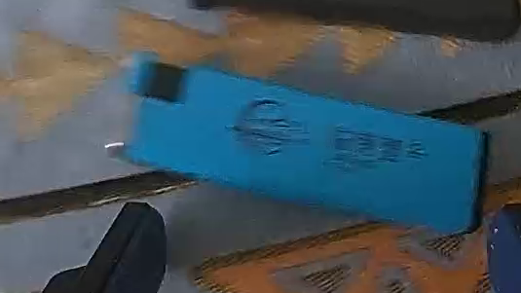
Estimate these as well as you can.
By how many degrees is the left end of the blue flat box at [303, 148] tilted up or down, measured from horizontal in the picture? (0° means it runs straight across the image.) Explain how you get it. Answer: Ends: left [120, 104]; right [486, 186]
Result: Up by 13 degrees.
